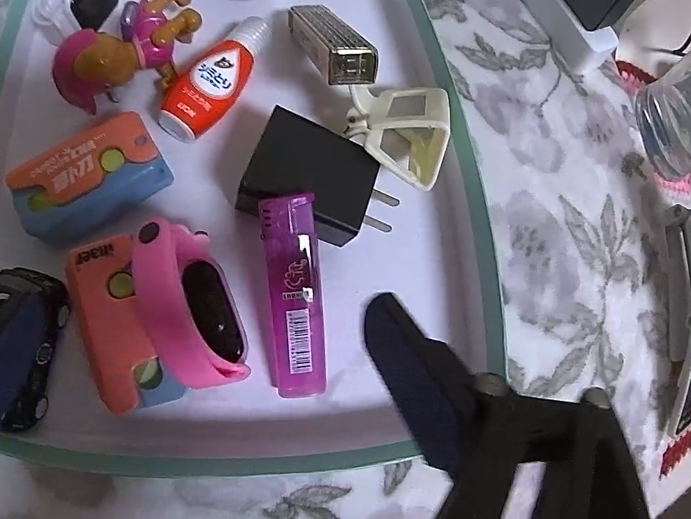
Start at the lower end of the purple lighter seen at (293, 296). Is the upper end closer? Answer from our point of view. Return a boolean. true
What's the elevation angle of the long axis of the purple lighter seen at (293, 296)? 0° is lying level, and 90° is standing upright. 22 degrees
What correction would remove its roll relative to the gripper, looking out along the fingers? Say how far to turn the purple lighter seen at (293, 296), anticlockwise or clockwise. turn it clockwise by 7 degrees
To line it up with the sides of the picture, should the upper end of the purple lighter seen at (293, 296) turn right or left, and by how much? turn it right by 4 degrees
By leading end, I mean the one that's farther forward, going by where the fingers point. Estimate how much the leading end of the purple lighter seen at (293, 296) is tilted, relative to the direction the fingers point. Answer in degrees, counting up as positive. 74
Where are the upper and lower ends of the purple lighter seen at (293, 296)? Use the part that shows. (284, 194) and (299, 398)
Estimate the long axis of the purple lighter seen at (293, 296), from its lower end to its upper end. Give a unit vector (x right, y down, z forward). (-0.08, -0.98, -0.21)
